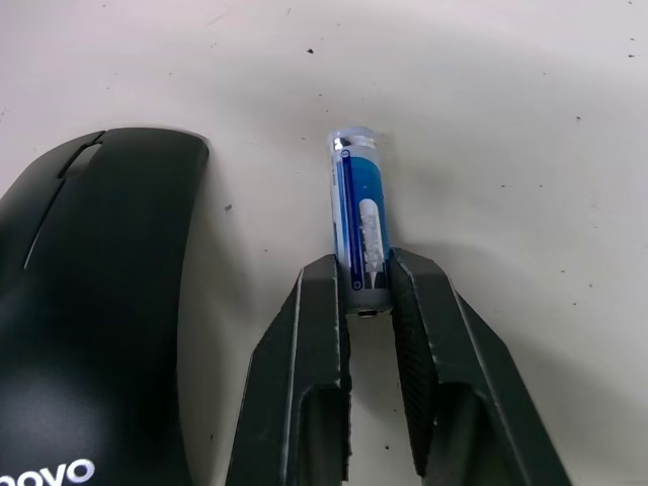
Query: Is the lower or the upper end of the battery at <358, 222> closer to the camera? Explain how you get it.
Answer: Ends: upper <349, 127>; lower <367, 315>
Axis, lower to upper (right, down, forward): [-0.06, -0.95, 0.30]
Result: Lower.
